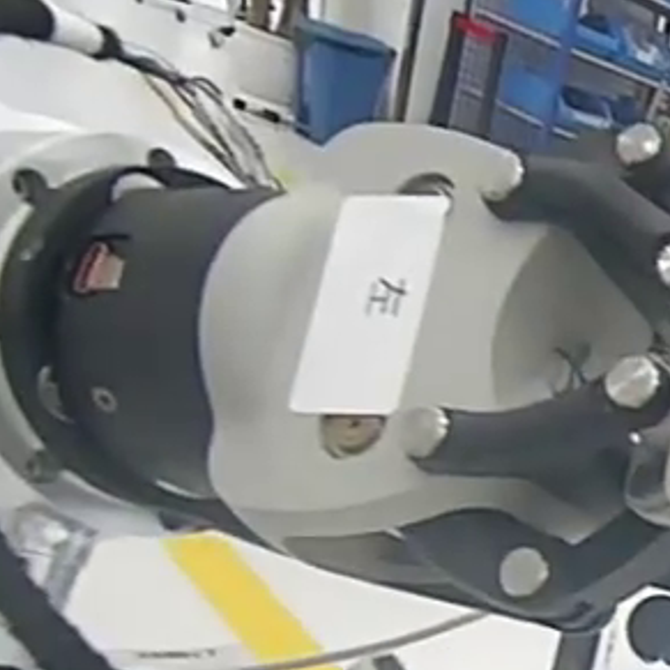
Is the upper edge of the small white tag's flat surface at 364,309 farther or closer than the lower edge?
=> farther
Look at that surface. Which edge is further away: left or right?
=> the left edge
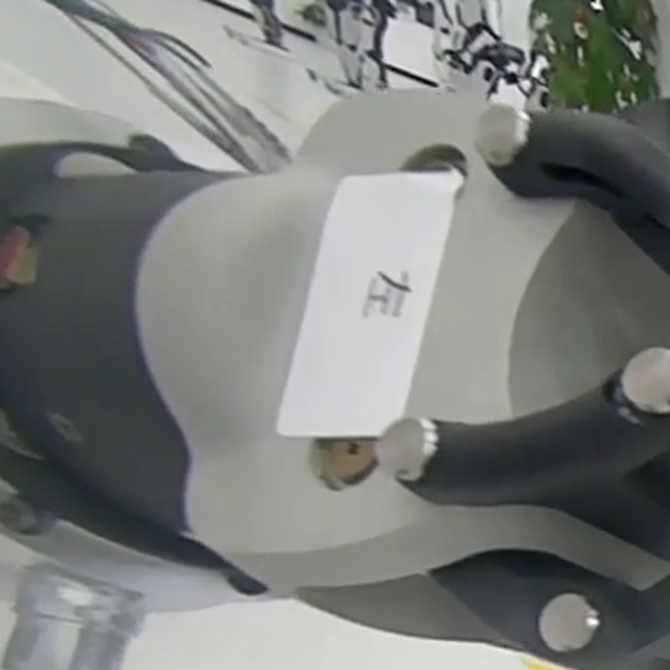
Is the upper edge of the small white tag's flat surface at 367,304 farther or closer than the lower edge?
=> farther
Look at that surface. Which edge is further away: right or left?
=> the left edge
